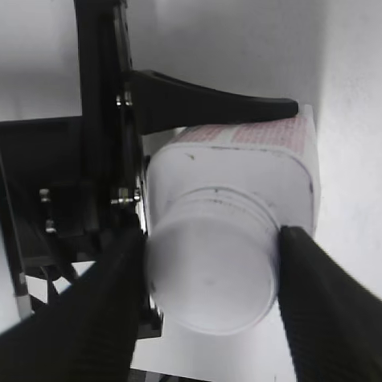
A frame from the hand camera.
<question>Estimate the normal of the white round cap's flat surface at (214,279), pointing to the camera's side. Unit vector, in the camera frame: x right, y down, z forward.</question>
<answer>(-0.22, 0.38, -0.90)</answer>
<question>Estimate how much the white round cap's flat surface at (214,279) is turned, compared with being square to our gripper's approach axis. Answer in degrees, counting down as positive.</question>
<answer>-4</answer>
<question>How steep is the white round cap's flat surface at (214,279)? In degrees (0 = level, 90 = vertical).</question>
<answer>7 degrees</answer>
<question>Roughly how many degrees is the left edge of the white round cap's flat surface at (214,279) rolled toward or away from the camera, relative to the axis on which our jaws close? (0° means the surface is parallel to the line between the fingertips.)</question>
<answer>11 degrees away from the camera</answer>
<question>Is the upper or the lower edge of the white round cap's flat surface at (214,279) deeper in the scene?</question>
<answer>the lower edge</answer>
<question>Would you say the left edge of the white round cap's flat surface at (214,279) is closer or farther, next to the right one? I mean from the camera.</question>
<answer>farther</answer>
